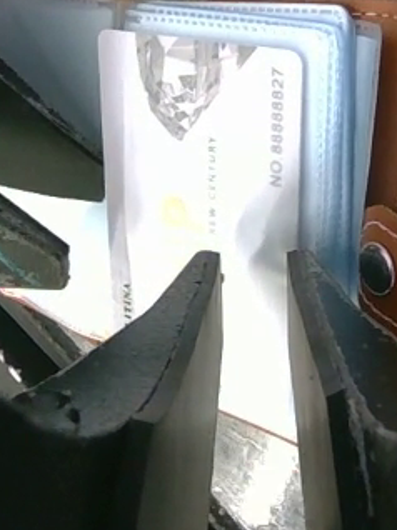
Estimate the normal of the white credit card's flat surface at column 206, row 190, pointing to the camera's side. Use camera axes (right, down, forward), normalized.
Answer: x=-0.62, y=0.34, z=-0.71
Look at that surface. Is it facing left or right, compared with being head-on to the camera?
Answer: left
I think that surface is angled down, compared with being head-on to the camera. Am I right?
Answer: yes
